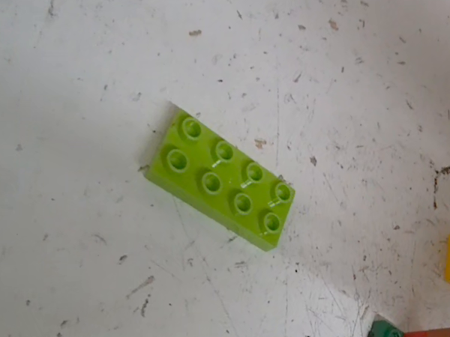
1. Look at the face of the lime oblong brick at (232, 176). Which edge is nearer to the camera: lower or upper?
Lower.
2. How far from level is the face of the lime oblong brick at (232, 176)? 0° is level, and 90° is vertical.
1 degree.
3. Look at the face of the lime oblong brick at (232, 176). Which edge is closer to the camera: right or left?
Left.
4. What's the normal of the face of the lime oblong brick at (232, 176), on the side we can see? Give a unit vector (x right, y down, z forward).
(0.40, -0.31, -0.87)
